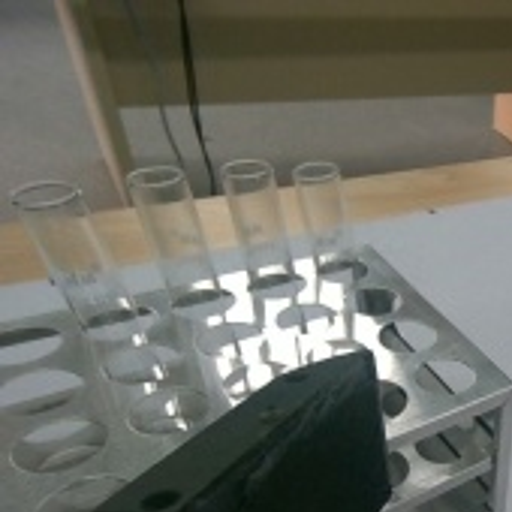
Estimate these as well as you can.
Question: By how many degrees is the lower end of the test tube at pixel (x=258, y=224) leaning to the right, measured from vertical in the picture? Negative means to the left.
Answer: 13

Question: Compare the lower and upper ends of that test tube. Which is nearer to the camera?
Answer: Upper.

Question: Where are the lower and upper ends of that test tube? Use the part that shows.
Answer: (x=272, y=284) and (x=244, y=160)

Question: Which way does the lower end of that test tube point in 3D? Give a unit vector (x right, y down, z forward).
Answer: x=0.15, y=0.86, z=0.48

